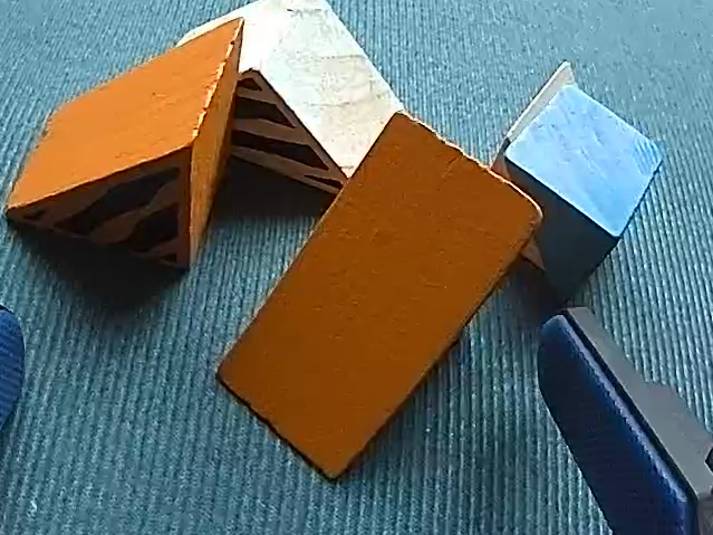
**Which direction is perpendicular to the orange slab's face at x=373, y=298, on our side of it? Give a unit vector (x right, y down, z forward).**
[-0.31, 0.12, -0.94]

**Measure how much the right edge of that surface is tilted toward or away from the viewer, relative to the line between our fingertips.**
Toward by 26°.

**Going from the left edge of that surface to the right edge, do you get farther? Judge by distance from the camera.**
No.

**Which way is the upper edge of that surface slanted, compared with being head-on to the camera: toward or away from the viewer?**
Toward.

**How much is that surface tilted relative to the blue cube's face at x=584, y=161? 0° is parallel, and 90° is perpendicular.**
45°.

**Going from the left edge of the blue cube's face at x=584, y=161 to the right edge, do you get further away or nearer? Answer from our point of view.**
Further away.

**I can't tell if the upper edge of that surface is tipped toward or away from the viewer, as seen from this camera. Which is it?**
Away.

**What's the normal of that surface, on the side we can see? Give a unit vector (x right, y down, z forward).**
[0.17, -0.47, -0.86]

